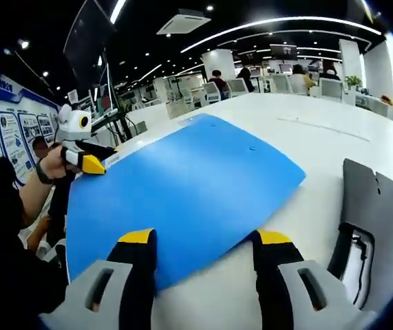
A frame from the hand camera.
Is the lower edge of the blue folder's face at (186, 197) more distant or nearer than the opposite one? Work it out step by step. Normal (right, down, forward): (-0.18, -0.75, -0.63)
Result: Nearer.
